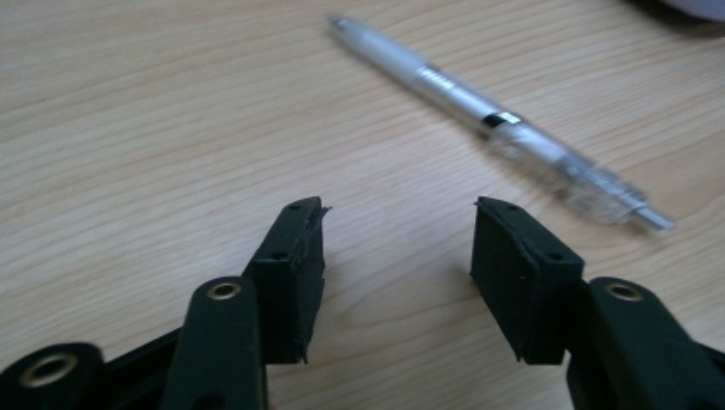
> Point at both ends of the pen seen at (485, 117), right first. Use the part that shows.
(662, 235) and (329, 14)
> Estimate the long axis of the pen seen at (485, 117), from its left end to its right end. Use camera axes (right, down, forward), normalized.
[0.72, 0.62, -0.32]
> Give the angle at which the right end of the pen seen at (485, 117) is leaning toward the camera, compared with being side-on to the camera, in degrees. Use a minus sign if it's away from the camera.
15
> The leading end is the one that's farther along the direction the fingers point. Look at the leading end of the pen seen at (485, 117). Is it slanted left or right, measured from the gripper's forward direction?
Left
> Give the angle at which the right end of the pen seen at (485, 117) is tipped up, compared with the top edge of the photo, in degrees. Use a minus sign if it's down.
-34
